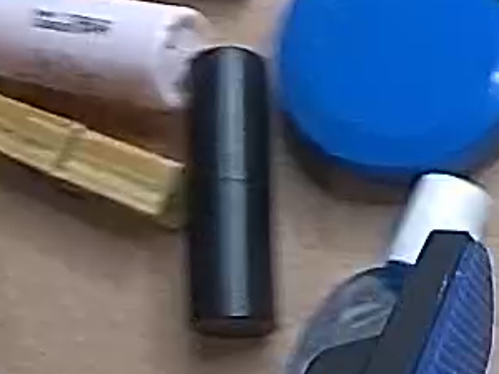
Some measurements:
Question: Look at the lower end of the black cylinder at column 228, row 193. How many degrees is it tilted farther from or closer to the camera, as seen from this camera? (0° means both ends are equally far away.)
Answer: 18 deg closer

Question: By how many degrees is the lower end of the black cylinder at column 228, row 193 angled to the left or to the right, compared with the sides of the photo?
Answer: 0 deg

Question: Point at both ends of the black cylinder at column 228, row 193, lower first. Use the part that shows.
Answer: column 231, row 339 and column 232, row 46

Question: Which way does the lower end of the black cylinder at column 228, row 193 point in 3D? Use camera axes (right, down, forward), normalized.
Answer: (-0.01, 0.95, -0.31)

